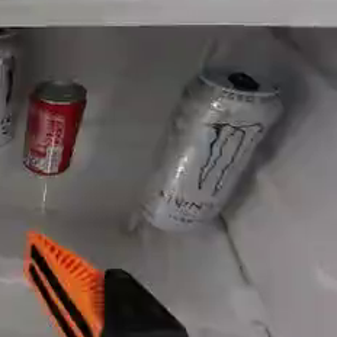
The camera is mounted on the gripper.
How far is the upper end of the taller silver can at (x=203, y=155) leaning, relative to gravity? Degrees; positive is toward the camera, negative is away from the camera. -3
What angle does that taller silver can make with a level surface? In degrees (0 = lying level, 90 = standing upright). 86 degrees.
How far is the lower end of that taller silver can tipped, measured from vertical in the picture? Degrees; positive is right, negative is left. -25
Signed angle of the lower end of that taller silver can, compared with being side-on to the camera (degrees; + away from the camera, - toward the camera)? 29
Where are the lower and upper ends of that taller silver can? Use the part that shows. (x=168, y=230) and (x=242, y=71)
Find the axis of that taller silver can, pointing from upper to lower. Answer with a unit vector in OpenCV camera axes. x=-0.27, y=0.81, z=0.52
